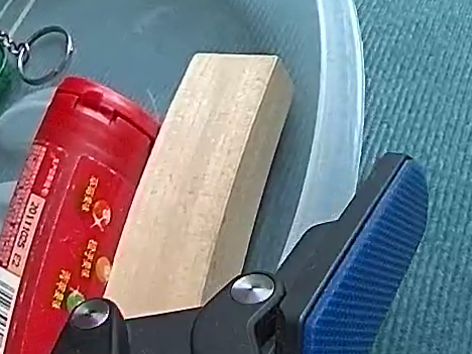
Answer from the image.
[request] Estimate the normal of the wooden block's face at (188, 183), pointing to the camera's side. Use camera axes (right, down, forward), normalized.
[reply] x=-0.42, y=-0.48, z=-0.77
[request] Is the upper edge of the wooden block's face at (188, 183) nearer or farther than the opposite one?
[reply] farther
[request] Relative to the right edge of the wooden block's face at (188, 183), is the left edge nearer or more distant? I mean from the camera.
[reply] more distant
